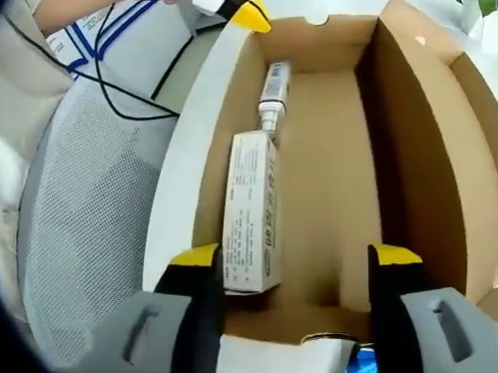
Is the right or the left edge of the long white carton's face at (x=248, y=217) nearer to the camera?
Right.
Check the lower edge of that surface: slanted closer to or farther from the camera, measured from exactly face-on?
Closer.
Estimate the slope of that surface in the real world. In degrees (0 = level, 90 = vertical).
1 degree.
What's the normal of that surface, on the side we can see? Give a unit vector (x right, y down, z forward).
x=-0.30, y=-0.35, z=-0.89
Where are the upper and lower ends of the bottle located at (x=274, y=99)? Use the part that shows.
(x=282, y=61) and (x=266, y=138)
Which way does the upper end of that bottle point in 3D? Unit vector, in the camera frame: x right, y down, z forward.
x=0.18, y=-0.96, z=0.23
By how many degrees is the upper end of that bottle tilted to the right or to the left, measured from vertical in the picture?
Right by 12 degrees.
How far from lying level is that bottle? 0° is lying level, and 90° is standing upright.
5 degrees.
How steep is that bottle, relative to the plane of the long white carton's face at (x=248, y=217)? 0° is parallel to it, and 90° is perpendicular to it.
4 degrees.
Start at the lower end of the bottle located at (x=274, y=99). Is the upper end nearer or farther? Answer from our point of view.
Farther.
